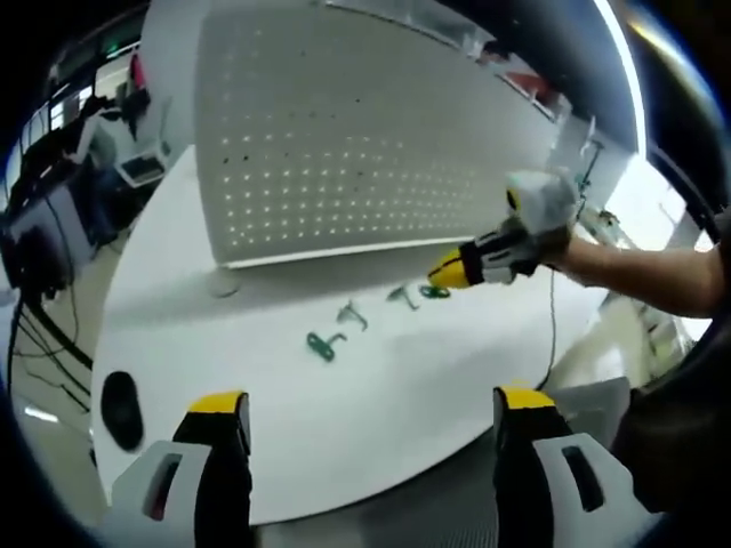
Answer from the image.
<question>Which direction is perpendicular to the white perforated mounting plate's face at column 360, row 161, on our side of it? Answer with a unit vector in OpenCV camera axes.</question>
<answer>x=0.39, y=0.71, z=-0.59</answer>
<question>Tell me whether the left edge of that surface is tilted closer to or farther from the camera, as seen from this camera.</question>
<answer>Closer.</answer>
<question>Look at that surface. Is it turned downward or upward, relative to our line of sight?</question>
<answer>Down.</answer>
